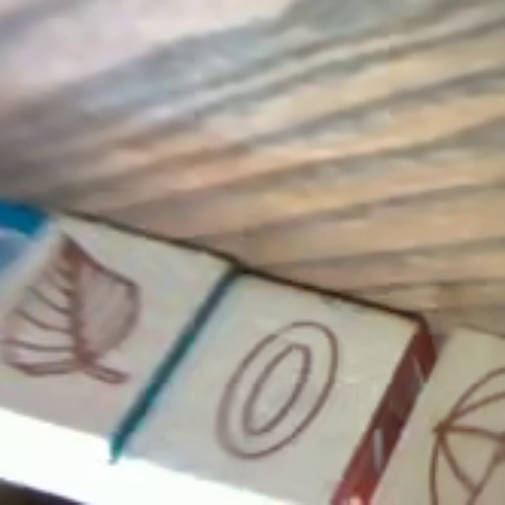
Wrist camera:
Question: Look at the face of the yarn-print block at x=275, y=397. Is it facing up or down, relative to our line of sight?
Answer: Up

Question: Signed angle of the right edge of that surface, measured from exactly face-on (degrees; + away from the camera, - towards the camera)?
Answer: -14

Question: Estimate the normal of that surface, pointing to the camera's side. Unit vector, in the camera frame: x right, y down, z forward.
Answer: (-0.23, -0.49, -0.84)

